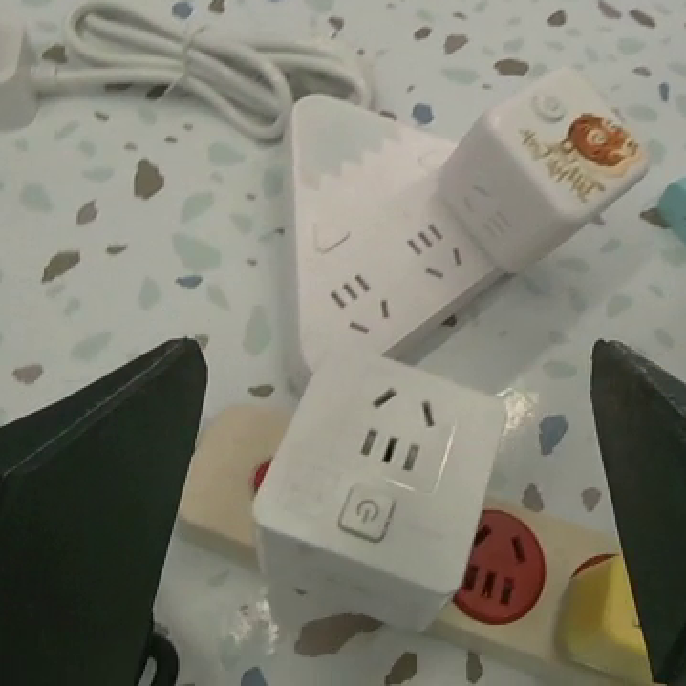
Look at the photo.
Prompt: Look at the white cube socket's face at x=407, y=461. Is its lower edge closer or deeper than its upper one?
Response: closer

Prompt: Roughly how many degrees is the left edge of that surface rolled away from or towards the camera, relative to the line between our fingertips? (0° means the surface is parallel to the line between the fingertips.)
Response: towards by 7°

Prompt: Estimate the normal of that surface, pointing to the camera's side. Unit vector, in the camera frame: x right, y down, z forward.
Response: x=0.04, y=-0.47, z=-0.88

